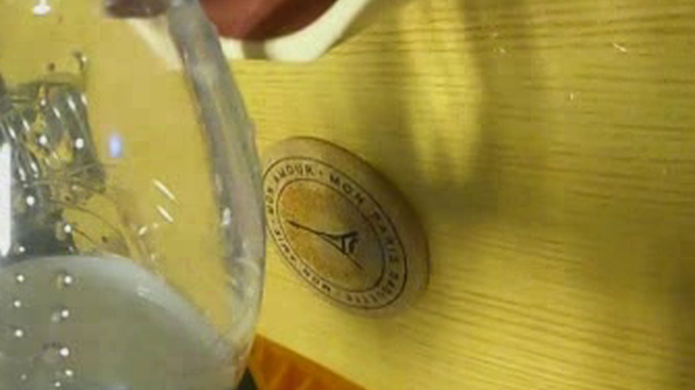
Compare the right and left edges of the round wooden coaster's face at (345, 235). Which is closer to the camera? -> right
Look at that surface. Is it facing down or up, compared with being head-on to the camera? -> down
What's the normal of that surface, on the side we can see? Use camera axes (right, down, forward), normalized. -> [-0.64, 0.46, -0.61]
